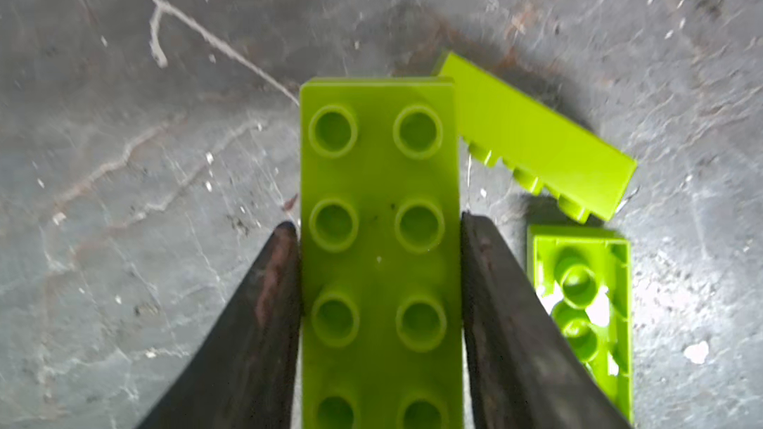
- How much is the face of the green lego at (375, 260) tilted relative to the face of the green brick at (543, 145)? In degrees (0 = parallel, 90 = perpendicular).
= 1 deg
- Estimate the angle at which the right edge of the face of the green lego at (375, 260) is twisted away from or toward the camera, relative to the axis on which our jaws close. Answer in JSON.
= {"direction": "toward", "degrees": 4}
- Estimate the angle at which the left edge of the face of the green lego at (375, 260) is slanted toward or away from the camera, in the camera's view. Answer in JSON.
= {"direction": "away", "degrees": 5}
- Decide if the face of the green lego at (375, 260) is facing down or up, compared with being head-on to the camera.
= down
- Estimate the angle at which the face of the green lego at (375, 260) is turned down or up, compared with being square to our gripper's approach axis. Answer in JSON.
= {"direction": "up", "degrees": 32}
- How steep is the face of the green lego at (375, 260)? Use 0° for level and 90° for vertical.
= 1 deg
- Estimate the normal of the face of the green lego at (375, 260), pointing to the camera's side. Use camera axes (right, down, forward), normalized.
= (-0.07, 0.32, -0.95)
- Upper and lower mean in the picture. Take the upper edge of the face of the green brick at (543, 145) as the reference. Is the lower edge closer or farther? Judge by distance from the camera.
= farther
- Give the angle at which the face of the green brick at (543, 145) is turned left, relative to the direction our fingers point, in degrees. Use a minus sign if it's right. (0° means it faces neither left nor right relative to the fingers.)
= 6
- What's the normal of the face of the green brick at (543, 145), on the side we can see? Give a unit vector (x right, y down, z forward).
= (-0.08, 0.34, -0.94)
